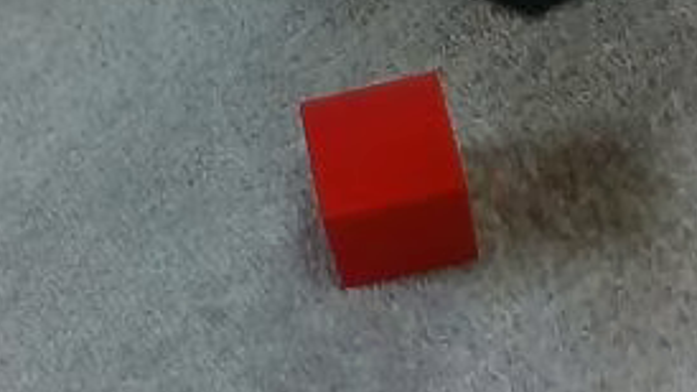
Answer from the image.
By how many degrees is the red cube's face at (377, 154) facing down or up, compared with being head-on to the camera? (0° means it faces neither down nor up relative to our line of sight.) 33° up
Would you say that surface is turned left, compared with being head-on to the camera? Yes
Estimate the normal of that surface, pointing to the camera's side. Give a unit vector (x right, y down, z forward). x=-0.14, y=-0.52, z=-0.84
